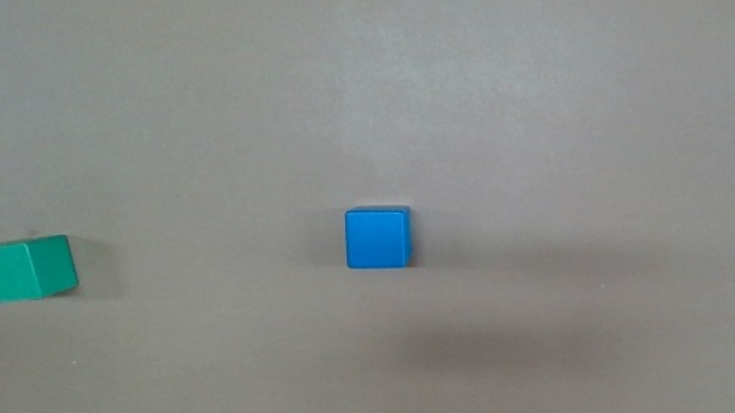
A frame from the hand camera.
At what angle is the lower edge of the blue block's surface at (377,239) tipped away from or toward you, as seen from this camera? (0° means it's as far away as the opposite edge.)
Away from me by 8 degrees.
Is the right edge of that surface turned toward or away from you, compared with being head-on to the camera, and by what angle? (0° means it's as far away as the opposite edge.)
Toward me by 12 degrees.
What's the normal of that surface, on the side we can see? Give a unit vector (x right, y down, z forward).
[-0.21, 0.08, -0.97]
